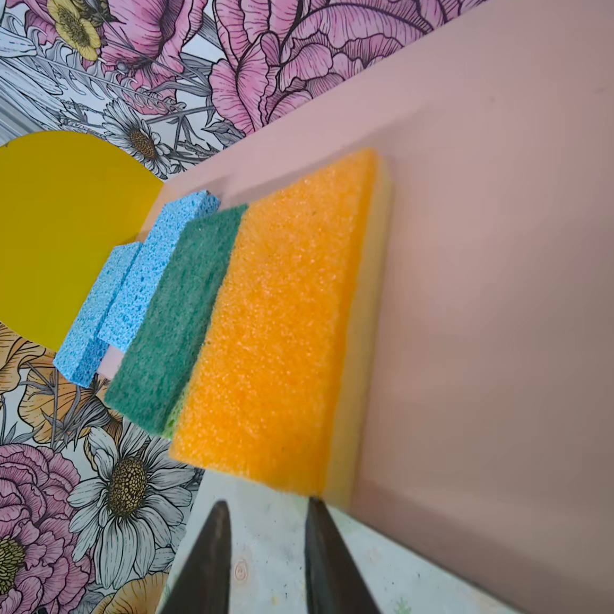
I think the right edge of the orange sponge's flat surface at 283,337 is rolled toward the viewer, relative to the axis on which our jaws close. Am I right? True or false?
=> True.
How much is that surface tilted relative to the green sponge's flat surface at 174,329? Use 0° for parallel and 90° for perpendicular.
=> 1°.
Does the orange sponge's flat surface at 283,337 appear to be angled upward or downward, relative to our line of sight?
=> Up.
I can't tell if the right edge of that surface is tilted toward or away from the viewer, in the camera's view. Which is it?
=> Toward.
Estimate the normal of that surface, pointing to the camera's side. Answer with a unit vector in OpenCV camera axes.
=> (-0.59, -0.42, -0.69)
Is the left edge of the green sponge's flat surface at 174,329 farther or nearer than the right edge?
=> Farther.
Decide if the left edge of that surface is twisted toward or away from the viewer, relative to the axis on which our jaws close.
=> Away.
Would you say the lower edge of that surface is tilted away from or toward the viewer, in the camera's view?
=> Toward.
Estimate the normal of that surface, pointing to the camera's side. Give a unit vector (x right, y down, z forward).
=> (-0.59, -0.44, -0.68)
